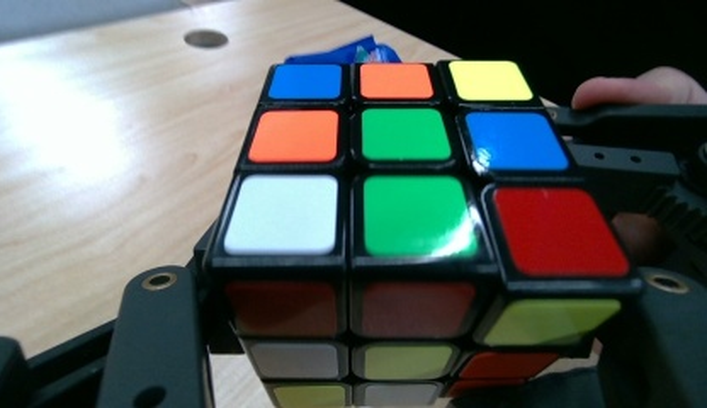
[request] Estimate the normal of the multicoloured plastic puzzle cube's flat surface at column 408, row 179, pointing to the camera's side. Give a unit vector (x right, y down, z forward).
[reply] [0.00, -0.65, -0.76]
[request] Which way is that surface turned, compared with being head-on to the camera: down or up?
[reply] up
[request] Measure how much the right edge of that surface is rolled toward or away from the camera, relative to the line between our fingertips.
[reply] toward by 1 degree
